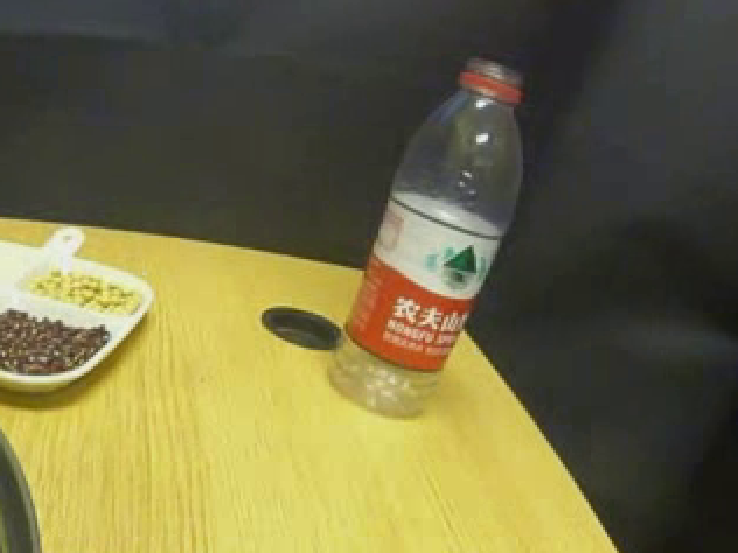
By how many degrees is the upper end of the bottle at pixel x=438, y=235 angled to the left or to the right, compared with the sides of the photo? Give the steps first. Ends: upper x=493, y=62; lower x=366, y=408
Result: To the right by 20 degrees
